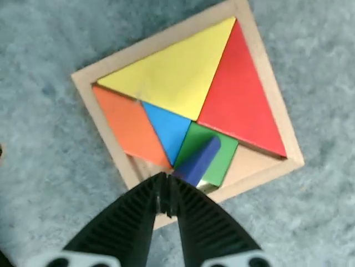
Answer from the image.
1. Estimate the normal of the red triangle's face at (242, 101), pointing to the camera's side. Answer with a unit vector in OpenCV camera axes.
x=0.04, y=0.17, z=-0.98
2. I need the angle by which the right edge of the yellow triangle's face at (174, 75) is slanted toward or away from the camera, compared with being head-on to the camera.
0°
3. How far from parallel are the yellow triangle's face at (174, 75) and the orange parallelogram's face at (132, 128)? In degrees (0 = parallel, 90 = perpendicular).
1°
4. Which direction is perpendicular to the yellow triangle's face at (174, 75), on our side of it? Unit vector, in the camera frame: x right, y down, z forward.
x=0.01, y=0.17, z=-0.99
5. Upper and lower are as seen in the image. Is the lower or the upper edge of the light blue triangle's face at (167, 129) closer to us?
Upper
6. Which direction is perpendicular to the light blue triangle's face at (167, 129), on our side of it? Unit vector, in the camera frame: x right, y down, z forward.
x=0.01, y=0.17, z=-0.98
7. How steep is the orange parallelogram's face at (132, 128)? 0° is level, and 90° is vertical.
1°
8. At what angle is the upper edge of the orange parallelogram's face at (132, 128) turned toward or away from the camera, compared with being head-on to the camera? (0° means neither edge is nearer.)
10° toward
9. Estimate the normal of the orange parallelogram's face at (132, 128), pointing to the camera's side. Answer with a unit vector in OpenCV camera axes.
x=0.01, y=0.19, z=-0.98
